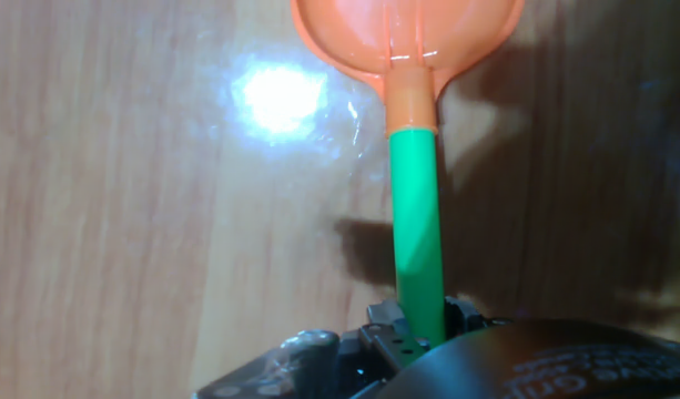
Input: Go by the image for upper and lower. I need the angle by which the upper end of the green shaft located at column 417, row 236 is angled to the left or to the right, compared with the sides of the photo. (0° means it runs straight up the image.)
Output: 4 degrees left
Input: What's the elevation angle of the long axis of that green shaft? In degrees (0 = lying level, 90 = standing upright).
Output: 21 degrees
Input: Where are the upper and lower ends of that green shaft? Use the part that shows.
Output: column 409, row 129 and column 425, row 347
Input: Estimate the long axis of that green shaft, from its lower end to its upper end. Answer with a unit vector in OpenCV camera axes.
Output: [-0.05, -0.99, 0.16]
